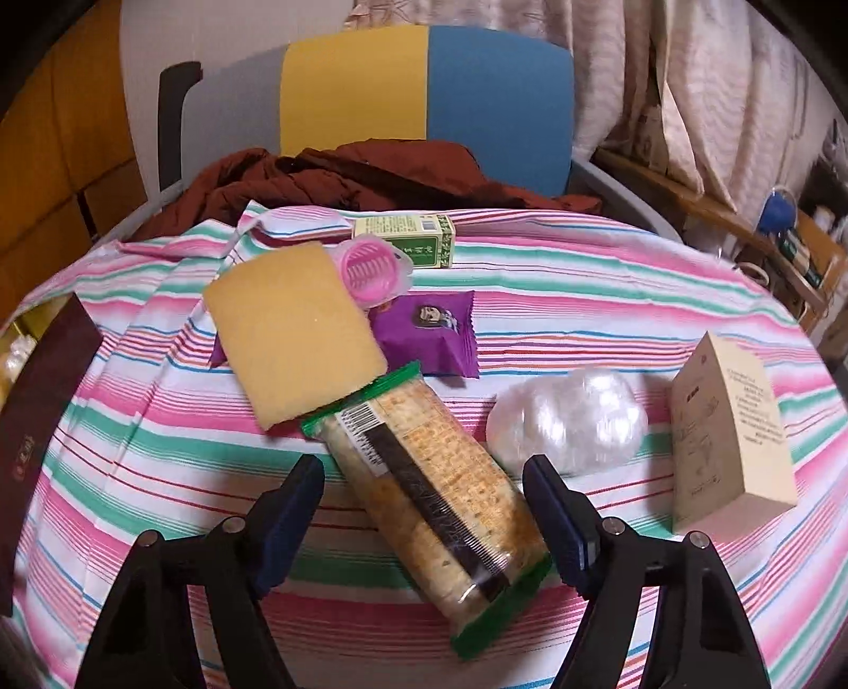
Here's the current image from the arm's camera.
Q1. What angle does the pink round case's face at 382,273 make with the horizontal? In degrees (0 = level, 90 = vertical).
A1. 53 degrees.

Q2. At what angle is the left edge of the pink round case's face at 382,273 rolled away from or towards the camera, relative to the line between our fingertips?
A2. Towards the camera by 42 degrees.

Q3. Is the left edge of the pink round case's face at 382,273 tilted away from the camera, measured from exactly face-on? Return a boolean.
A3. False

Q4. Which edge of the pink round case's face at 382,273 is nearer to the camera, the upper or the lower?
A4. The lower edge.

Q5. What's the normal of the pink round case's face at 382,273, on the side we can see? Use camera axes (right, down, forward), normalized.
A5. x=0.68, y=-0.09, z=-0.73

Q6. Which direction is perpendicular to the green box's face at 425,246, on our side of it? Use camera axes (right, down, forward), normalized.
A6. x=0.13, y=0.70, z=-0.70

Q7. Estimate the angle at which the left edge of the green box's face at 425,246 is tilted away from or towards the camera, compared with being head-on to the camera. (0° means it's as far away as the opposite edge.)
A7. Towards the camera by 9 degrees.

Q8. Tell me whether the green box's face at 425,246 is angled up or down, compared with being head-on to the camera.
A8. Down.

